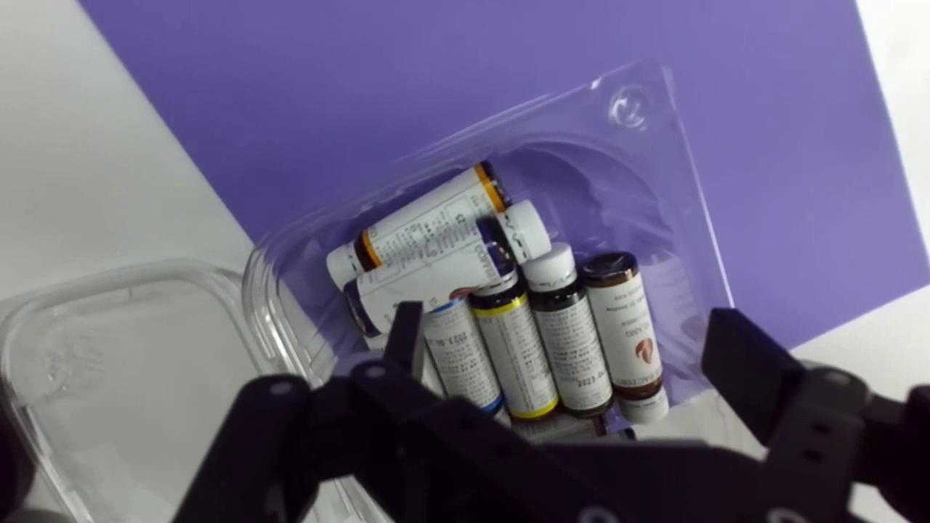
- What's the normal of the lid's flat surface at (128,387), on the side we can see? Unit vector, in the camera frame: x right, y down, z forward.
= [0.00, 0.32, -0.95]
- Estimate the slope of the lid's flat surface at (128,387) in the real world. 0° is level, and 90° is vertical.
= 1 degree.
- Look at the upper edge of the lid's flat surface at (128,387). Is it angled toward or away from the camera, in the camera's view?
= Toward.
